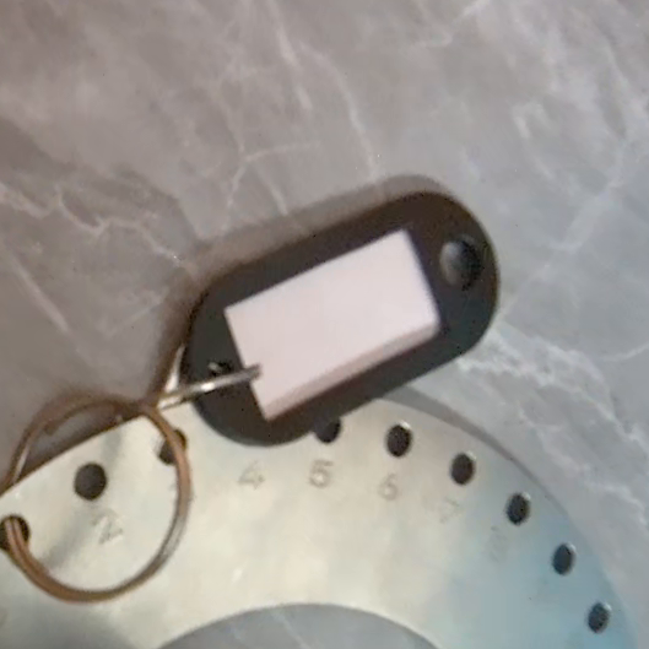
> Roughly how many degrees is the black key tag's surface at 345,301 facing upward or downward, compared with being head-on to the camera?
7 deg upward
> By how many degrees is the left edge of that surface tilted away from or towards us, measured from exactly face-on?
36 deg towards us
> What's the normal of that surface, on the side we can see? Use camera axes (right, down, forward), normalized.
(0.57, -0.07, -0.82)
